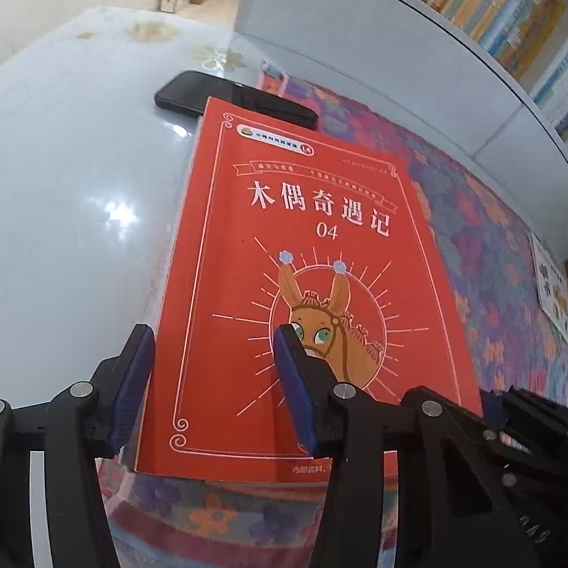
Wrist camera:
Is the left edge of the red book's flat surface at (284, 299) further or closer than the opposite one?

closer

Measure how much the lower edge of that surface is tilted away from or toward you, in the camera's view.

toward by 22°

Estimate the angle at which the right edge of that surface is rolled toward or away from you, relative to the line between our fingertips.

away by 9°

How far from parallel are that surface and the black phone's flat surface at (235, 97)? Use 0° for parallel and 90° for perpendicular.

4°

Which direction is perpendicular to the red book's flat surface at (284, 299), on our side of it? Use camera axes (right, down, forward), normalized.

x=0.37, y=-0.39, z=-0.85

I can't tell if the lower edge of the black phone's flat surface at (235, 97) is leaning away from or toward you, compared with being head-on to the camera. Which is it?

toward

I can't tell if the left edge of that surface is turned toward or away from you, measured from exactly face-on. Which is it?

toward

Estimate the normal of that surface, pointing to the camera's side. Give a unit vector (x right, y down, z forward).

x=0.30, y=-0.37, z=-0.88

